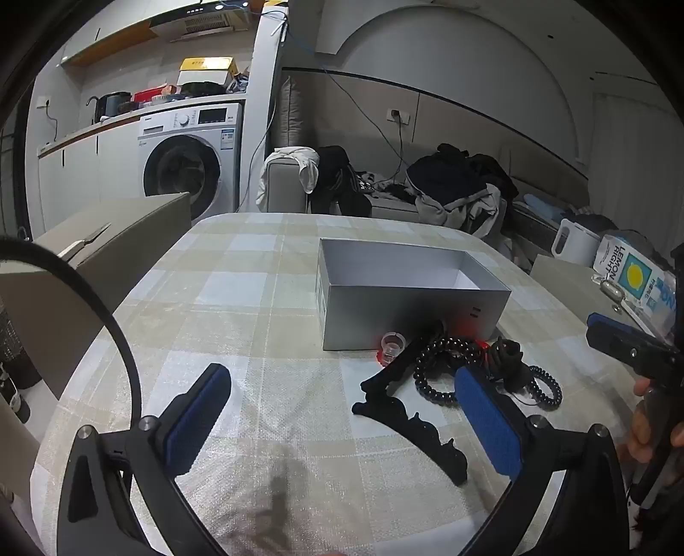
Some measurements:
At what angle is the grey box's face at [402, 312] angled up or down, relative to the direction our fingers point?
Down by 16 degrees

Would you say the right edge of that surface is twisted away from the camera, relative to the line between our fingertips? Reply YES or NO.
YES

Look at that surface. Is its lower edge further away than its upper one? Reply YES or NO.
YES

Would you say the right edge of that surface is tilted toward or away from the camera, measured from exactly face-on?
Away from the camera

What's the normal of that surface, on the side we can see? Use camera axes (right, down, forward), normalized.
[0.15, 0.47, -0.87]

